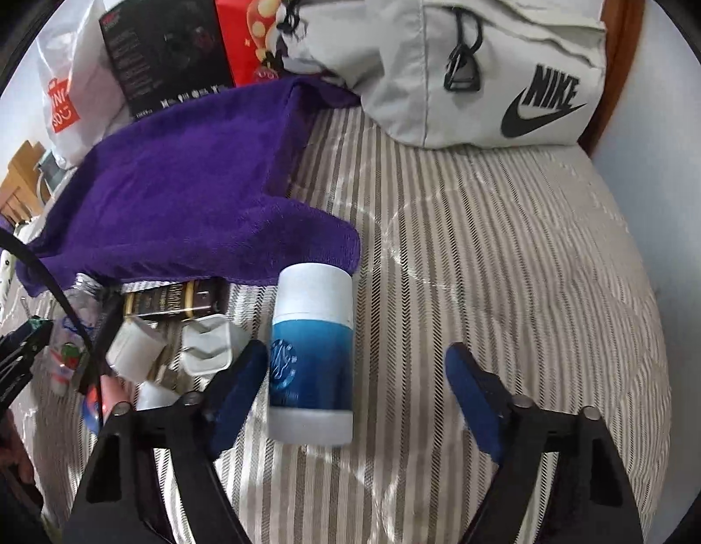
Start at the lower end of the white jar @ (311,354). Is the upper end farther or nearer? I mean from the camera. Farther.
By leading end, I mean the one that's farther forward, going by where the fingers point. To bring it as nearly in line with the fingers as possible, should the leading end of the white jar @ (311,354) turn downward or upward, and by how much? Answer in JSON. {"turn": "down", "degrees": 48}
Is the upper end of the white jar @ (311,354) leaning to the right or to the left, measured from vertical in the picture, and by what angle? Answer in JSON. {"direction": "right", "degrees": 2}
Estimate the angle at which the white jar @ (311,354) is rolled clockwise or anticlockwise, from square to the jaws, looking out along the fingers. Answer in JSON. {"direction": "none", "degrees": 0}
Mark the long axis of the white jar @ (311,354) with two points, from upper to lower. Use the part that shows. (316,263) and (309,445)
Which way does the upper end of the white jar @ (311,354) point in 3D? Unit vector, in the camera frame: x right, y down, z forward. (0.01, -0.89, 0.46)
